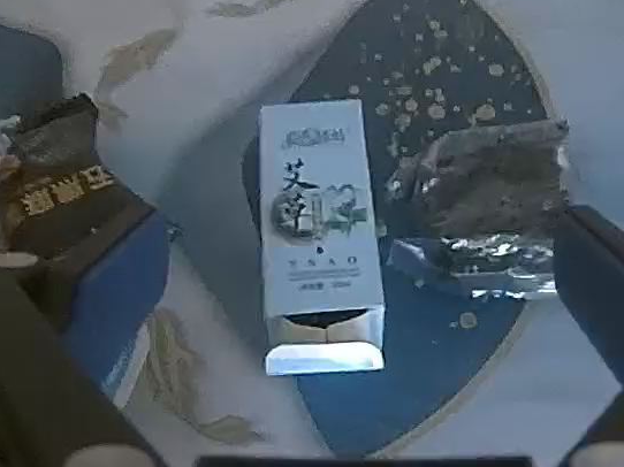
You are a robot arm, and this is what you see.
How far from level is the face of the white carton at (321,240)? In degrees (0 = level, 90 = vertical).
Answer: 0 degrees
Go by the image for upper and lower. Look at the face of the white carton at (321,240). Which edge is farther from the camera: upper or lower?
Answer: upper
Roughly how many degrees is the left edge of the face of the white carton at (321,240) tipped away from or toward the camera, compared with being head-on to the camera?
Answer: away by 5 degrees
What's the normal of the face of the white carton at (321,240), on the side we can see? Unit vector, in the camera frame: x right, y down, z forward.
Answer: [-0.09, -0.51, -0.86]
